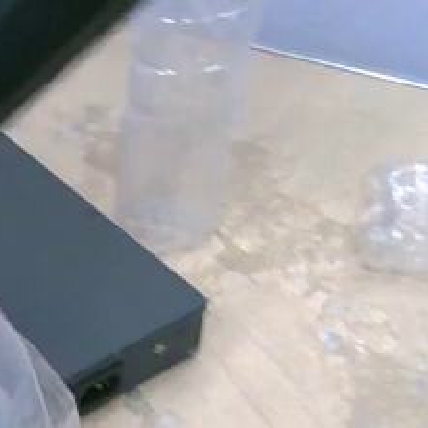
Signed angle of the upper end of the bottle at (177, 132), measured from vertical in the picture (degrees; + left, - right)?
-9
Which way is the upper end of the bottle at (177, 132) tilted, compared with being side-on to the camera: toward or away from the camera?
toward
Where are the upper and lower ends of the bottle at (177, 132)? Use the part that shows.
(198, 0) and (157, 252)
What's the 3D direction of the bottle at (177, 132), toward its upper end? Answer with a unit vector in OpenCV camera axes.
(0.13, -0.79, -0.60)
